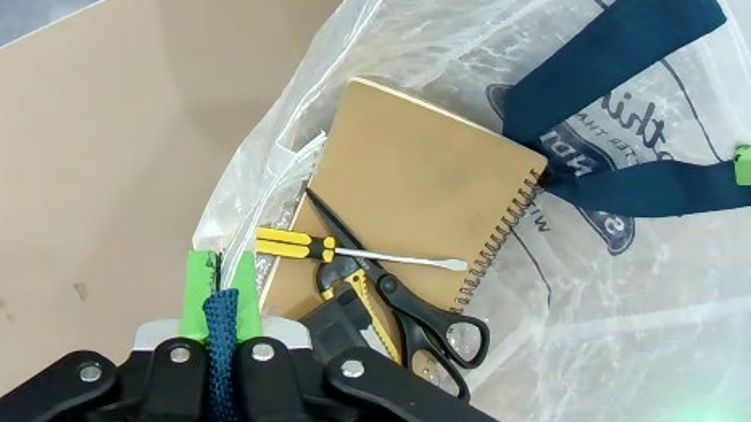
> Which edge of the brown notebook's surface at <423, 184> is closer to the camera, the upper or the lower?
The upper edge.
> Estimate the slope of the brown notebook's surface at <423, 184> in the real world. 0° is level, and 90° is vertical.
39°.
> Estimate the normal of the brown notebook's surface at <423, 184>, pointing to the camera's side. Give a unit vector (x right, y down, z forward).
[0.05, 0.46, -0.89]
